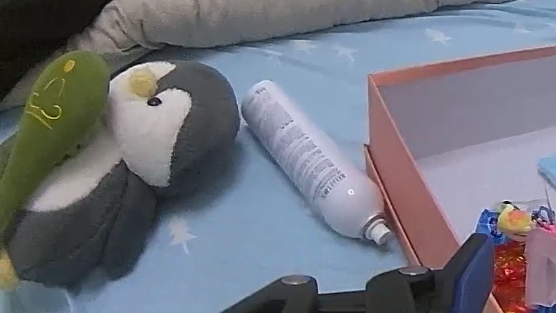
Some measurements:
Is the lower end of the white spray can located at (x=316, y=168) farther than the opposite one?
No
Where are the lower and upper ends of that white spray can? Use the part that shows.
(x=387, y=245) and (x=249, y=88)
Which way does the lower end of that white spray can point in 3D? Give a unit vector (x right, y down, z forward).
(0.51, 0.60, -0.61)
